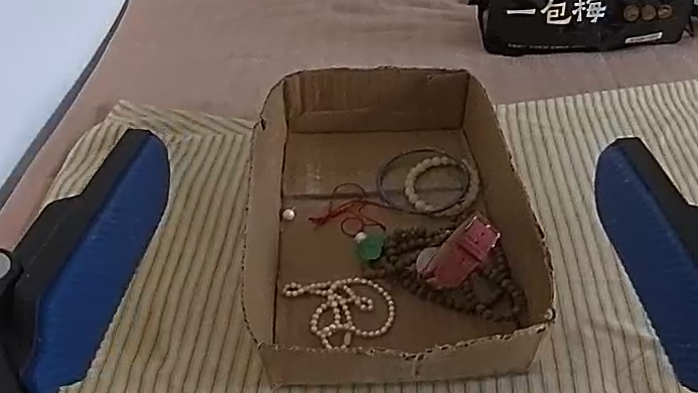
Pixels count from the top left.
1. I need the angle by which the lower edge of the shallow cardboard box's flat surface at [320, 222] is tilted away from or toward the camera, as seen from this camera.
toward by 42°
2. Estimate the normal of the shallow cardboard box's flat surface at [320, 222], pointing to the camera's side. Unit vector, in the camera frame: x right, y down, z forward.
x=-0.04, y=-0.69, z=-0.72
